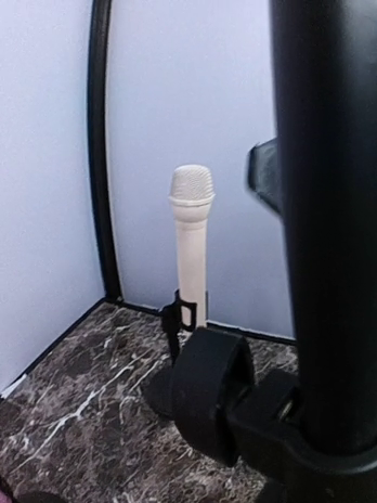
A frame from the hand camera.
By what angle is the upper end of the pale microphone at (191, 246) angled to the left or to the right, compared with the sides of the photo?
left by 1°
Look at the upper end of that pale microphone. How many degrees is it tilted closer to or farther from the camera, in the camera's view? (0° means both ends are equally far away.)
closer by 30°
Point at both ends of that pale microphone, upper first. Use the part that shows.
(192, 165) and (195, 327)
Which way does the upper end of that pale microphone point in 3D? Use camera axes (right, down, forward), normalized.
[-0.03, -0.87, -0.49]
